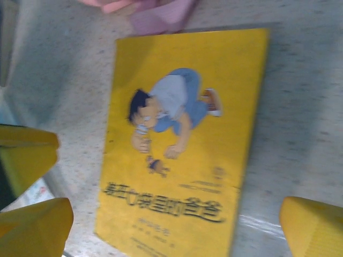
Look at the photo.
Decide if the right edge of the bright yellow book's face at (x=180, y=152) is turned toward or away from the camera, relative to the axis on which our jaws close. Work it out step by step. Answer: Normal (right, down, forward): [-0.50, 0.00, -0.86]
Line between the fingertips: [1.00, -0.01, -0.01]
Result: Toward the camera
